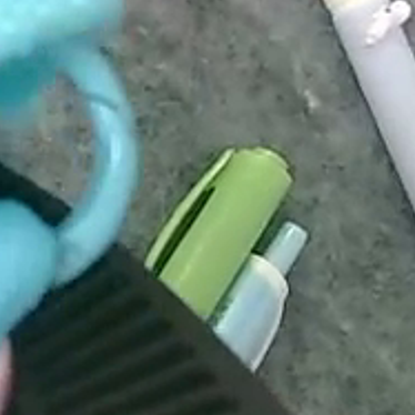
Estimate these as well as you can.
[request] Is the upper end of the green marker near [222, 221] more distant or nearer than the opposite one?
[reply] More distant
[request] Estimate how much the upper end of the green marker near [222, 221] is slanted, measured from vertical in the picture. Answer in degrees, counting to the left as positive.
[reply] -35
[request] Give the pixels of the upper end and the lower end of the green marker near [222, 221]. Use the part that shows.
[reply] [272, 150] and [171, 293]
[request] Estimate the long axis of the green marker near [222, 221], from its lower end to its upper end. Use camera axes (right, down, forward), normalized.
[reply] (0.57, -0.79, 0.23)
